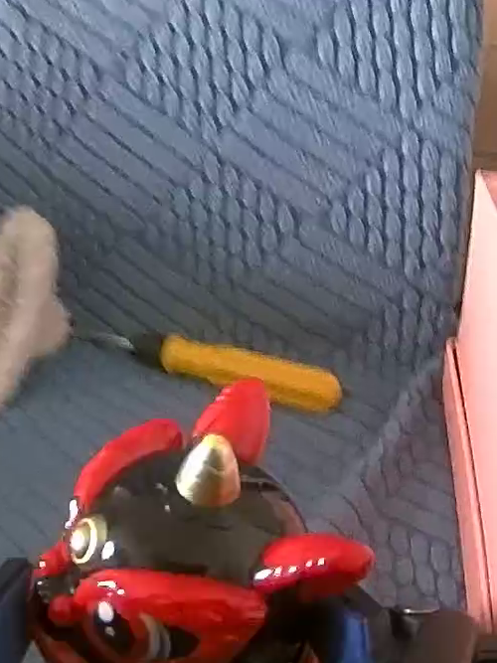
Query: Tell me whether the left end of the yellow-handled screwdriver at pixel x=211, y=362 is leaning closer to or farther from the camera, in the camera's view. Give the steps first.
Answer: Ends: left x=79, y=333; right x=342, y=392
Axis, right to left (right, down, forward): (-0.95, -0.20, 0.26)
Result: farther from the camera
